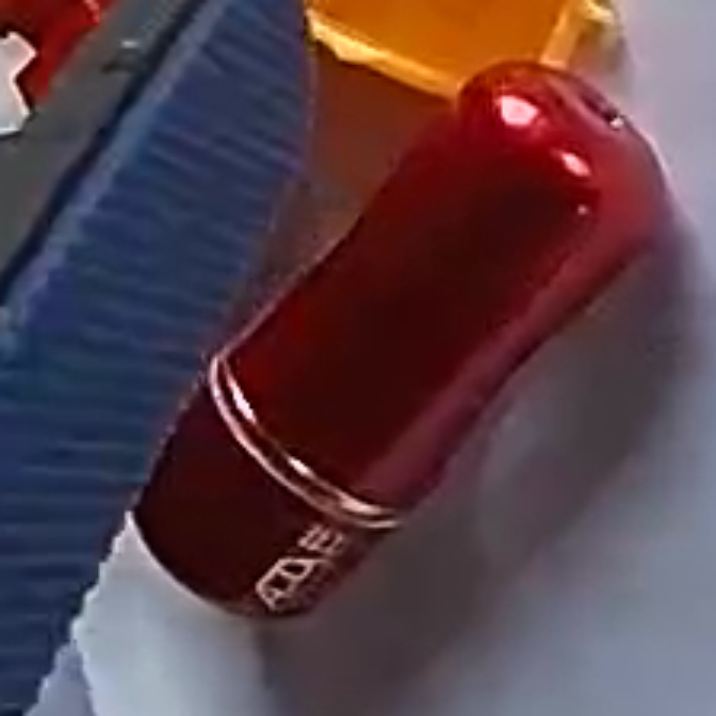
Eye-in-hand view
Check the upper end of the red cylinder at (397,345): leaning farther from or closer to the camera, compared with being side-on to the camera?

Closer

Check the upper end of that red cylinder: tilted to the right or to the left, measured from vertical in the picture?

Right

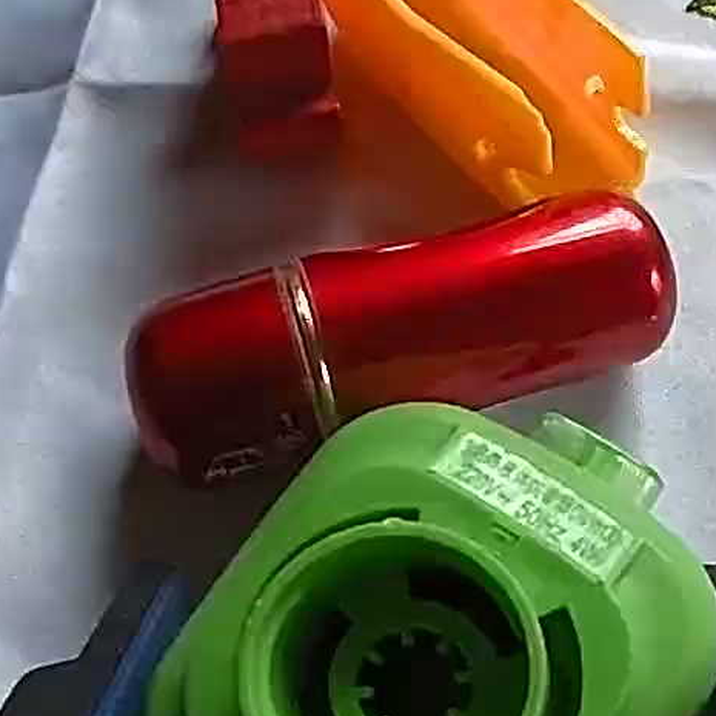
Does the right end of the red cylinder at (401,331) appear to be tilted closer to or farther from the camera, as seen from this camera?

Farther

